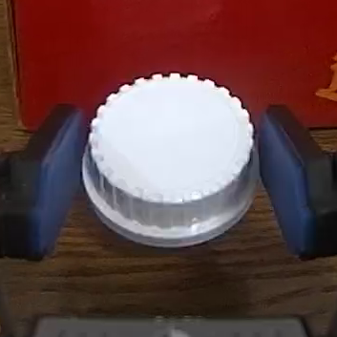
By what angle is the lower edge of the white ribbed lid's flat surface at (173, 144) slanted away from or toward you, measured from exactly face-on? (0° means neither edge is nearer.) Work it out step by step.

Normal (right, down, forward): (-0.06, -0.60, -0.80)
Result: toward by 39°

